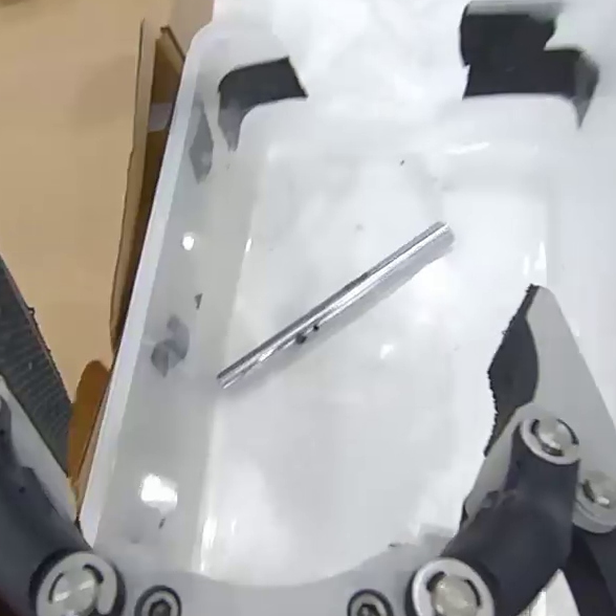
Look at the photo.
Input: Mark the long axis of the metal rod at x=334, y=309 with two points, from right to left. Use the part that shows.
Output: x=451, y=230 and x=220, y=385
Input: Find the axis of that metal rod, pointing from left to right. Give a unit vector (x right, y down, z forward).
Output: x=0.83, y=-0.56, z=0.04
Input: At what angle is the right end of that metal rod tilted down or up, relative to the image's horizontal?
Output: up by 34 degrees
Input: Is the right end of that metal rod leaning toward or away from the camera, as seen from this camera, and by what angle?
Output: away by 5 degrees
